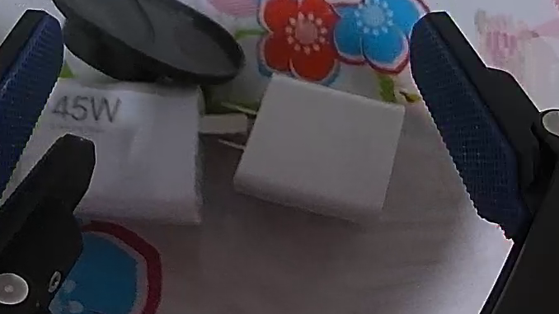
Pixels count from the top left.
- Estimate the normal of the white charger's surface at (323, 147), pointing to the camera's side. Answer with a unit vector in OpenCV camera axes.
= [0.03, -0.19, -0.98]
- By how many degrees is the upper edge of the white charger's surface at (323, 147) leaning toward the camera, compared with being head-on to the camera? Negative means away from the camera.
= -12
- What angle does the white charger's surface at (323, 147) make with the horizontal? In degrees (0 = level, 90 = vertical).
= 1°
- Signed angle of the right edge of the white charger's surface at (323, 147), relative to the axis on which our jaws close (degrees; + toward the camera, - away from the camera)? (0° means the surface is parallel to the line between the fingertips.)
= 3
